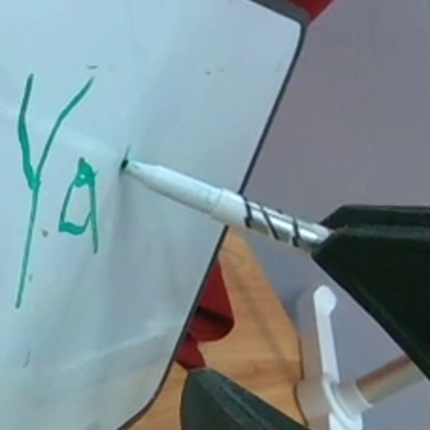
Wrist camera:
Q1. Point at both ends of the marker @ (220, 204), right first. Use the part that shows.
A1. (324, 244) and (121, 165)

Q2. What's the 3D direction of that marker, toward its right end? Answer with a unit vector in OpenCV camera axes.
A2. [0.92, 0.38, -0.05]

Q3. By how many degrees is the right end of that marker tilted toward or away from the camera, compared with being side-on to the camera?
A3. 3 degrees toward the camera.

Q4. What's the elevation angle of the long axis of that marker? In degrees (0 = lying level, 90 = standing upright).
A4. 34 degrees.

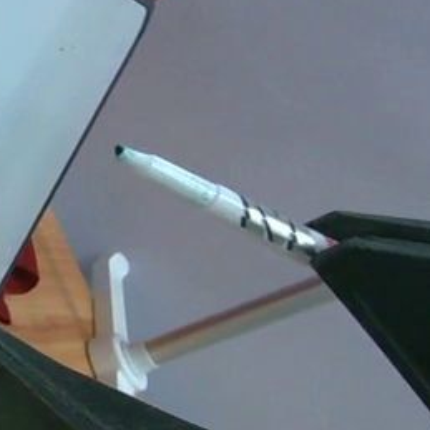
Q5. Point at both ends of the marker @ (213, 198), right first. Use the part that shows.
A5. (325, 254) and (115, 149)

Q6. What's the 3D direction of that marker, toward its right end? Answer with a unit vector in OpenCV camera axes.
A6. [0.81, 0.48, 0.33]

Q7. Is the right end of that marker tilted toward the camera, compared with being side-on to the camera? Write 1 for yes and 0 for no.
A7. 0

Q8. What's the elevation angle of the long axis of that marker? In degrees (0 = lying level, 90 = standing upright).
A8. 29 degrees.

